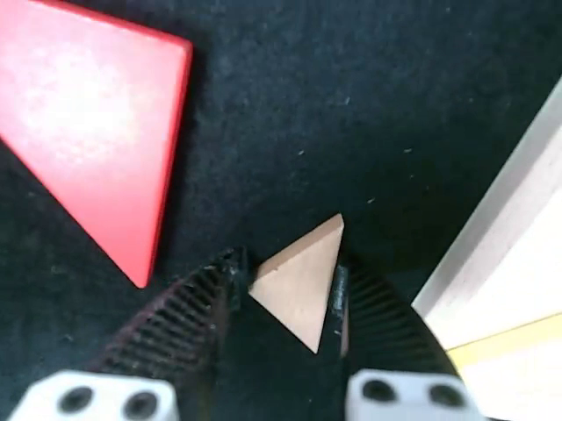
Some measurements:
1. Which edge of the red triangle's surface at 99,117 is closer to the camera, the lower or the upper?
the upper edge
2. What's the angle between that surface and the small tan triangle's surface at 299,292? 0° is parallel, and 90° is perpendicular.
5 deg
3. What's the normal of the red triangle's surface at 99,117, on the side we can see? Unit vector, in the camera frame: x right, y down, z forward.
[-0.04, 0.49, -0.87]
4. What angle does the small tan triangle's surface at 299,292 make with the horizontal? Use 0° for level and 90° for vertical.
3 deg
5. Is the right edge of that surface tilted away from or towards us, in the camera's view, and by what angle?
5 deg away from us
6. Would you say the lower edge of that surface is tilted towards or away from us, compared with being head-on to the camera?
away from us
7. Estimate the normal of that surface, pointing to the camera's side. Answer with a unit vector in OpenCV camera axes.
[0.03, 0.54, -0.84]
